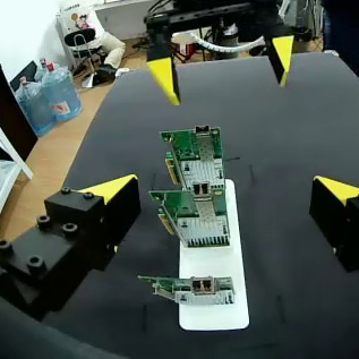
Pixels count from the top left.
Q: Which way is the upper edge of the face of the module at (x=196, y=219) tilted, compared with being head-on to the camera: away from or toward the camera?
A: toward
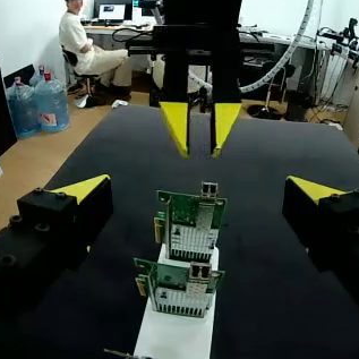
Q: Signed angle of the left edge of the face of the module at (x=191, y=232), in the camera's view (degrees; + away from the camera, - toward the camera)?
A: 9
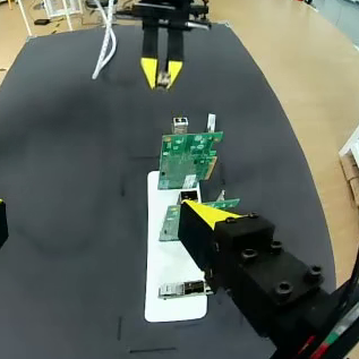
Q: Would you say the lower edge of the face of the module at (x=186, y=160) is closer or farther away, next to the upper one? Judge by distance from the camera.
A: farther away
